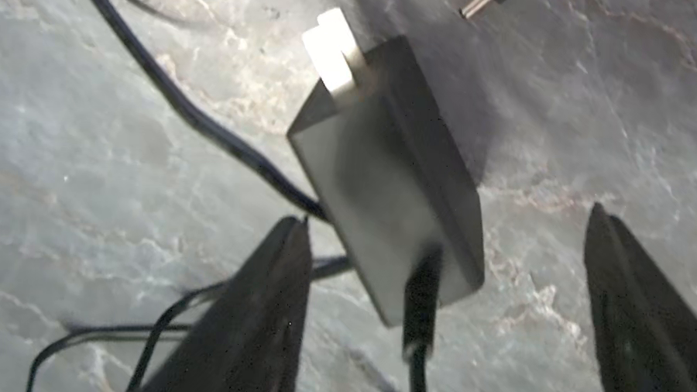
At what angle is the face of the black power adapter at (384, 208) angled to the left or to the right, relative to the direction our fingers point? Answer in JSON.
{"direction": "right", "degrees": 1}
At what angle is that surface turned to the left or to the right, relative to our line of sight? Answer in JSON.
{"direction": "left", "degrees": 5}
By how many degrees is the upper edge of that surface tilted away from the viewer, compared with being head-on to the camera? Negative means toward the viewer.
-34
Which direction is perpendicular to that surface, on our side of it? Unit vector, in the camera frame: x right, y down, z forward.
(-0.13, 0.54, -0.83)
